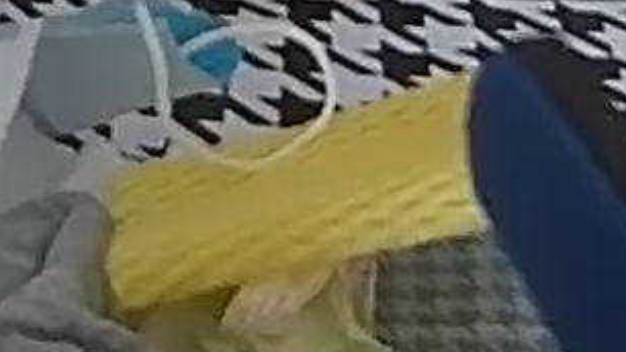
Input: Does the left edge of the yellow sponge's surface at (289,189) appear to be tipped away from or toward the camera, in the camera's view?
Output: away
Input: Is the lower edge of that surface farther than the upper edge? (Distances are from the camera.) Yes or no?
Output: no
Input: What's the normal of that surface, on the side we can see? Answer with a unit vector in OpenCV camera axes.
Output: x=-0.21, y=-0.84, z=-0.50
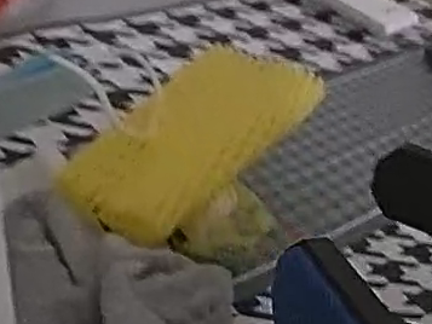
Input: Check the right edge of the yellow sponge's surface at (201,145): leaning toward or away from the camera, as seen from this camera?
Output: toward
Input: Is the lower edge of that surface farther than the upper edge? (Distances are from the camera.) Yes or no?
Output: no
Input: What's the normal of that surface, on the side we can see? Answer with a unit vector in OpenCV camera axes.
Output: x=-0.12, y=-0.75, z=-0.66
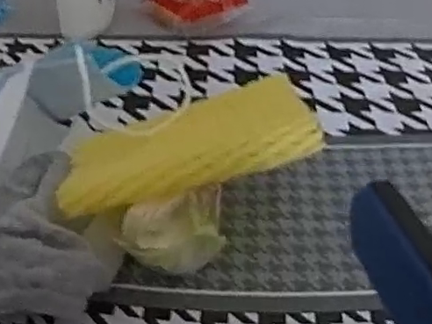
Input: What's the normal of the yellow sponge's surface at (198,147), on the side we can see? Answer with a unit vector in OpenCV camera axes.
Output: x=-0.27, y=-0.79, z=-0.55
